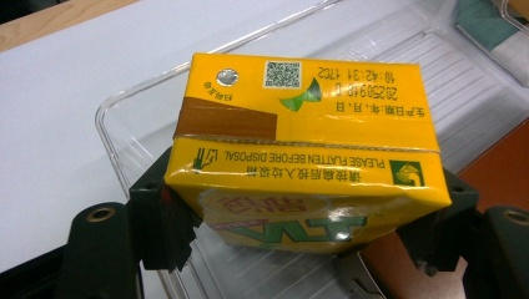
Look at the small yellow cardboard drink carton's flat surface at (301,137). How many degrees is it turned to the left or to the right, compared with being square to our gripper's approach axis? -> 1 degree to the left
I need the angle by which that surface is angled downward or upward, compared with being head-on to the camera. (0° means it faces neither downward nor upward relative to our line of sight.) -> 27 degrees upward
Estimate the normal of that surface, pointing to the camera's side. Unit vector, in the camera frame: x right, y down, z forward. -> [-0.02, -0.41, -0.91]
